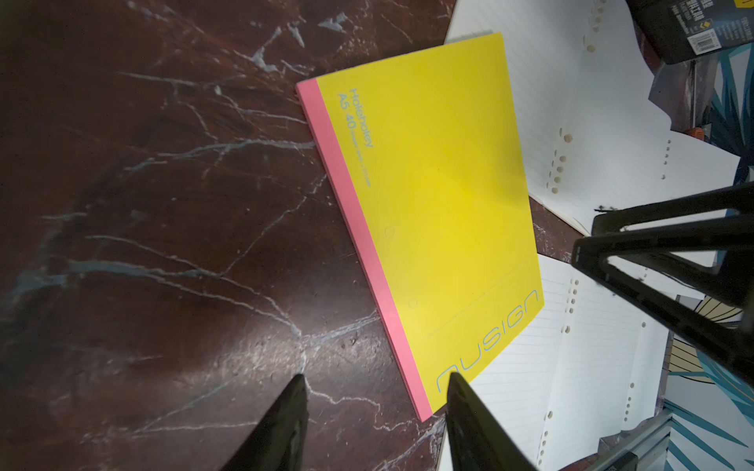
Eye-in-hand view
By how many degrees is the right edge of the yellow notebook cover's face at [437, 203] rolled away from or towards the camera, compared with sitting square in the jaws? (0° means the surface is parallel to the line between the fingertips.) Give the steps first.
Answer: Normal (right, down, forward): x=0.47, y=0.11, z=-0.88
Line between the fingertips: x=1.00, y=0.00, z=0.00
Result: 28° away from the camera
